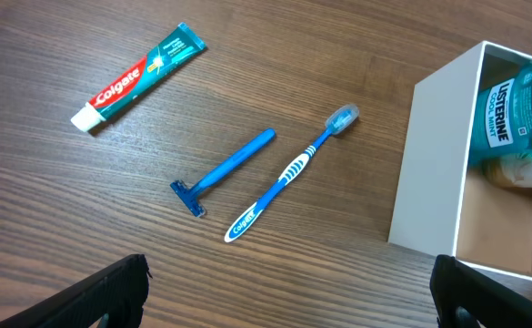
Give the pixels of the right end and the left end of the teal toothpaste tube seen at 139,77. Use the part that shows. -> 196,33 and 77,126
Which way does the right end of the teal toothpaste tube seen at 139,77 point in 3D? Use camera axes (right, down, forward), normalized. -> [0.68, -0.70, 0.22]
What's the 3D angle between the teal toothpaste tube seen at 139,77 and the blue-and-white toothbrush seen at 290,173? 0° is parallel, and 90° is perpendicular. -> 5°.
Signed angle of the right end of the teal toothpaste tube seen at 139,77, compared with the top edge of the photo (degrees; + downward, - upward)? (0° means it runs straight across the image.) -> -38
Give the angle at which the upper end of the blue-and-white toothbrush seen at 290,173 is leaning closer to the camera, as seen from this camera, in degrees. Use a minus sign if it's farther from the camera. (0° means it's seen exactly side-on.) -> -11
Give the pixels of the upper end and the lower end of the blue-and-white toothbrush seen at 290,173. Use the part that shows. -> 354,104 and 226,242
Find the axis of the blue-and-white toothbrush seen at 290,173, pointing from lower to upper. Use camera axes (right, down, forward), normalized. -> [0.69, -0.72, 0.13]
